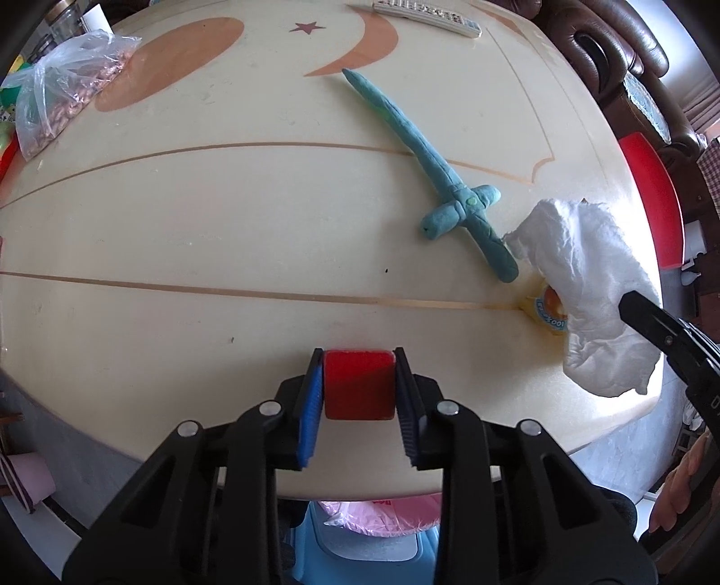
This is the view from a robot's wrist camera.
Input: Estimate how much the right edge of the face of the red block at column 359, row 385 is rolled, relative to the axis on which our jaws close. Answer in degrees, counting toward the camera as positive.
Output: 2
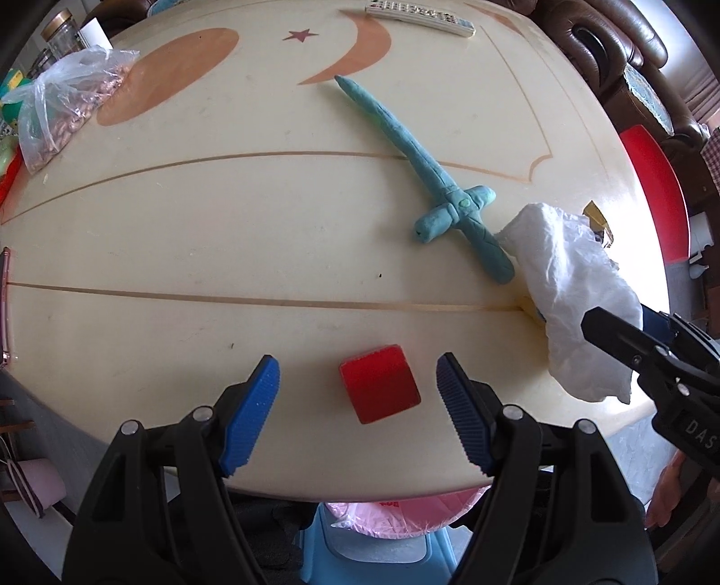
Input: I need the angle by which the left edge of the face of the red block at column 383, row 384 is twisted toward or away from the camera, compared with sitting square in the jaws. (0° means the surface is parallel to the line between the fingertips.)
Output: 1° toward.
